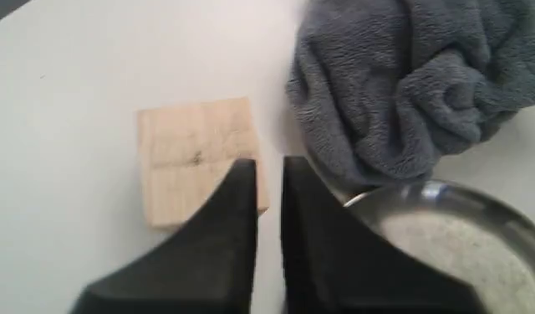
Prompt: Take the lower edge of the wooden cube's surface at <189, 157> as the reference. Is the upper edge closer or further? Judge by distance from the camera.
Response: further

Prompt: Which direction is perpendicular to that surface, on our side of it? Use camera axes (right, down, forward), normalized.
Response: [0.10, -0.22, -0.97]

